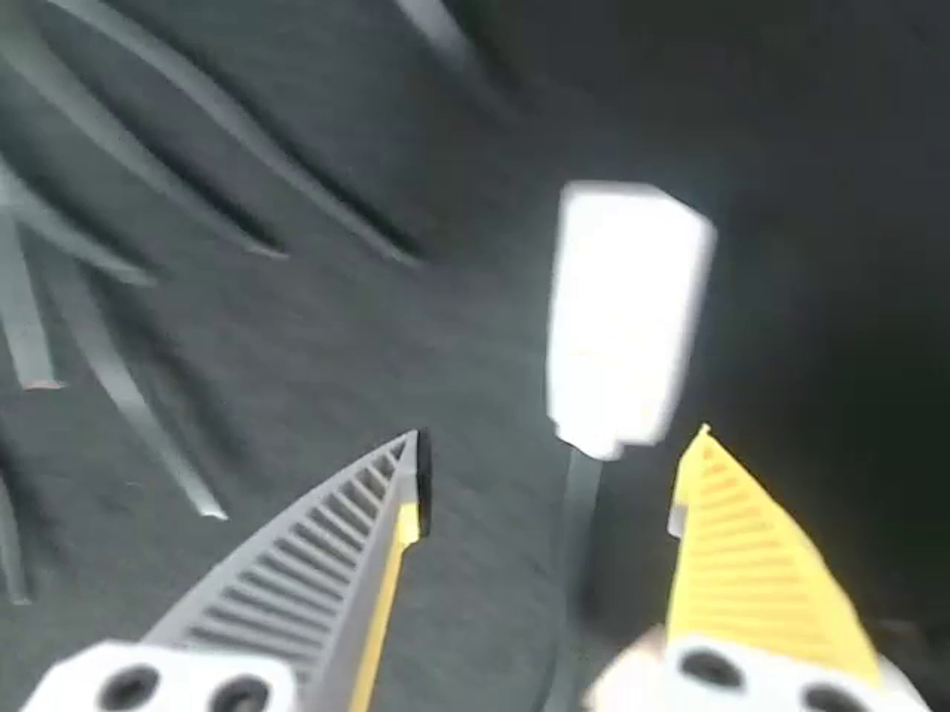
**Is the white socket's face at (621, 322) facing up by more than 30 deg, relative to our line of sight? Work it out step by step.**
Normal (right, down, forward): [-0.06, 0.29, -0.95]
Result: No

